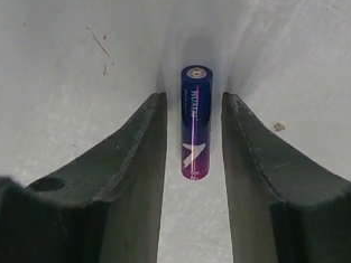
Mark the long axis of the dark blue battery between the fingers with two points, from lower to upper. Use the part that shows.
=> (193, 179) and (197, 65)
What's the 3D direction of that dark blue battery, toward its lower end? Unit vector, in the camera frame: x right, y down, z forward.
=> [-0.01, 0.87, 0.50]
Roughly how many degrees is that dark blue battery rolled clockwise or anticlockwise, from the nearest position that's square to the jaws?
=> Clockwise by 3°
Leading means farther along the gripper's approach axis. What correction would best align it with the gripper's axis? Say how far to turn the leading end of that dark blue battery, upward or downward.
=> Turn it down by 59°
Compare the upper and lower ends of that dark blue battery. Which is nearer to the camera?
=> Upper
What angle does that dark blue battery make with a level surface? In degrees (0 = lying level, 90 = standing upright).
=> 9°
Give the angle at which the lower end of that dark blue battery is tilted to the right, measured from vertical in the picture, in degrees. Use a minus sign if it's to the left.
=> -2
